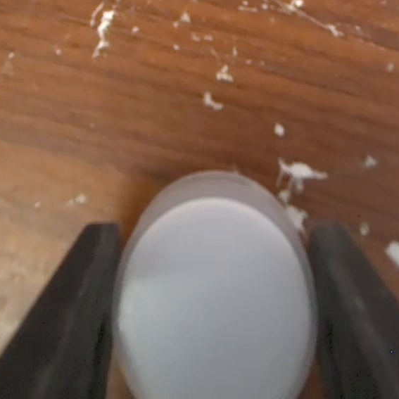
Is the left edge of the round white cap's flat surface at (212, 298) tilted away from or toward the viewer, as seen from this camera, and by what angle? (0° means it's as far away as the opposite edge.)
toward the viewer by 2 deg
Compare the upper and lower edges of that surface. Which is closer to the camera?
the upper edge
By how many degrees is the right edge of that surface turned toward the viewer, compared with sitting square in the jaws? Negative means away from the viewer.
0
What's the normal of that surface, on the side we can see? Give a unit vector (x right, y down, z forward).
(0.01, 0.19, -0.98)
